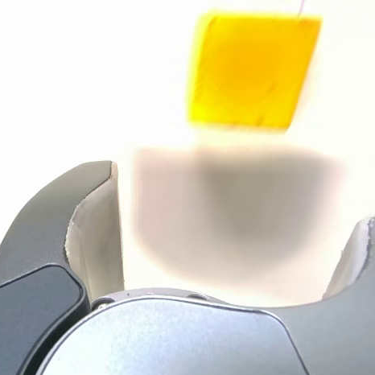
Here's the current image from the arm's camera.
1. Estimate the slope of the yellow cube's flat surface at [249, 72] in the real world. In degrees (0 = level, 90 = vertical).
2°
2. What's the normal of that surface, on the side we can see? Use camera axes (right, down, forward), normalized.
x=0.00, y=0.44, z=-0.90
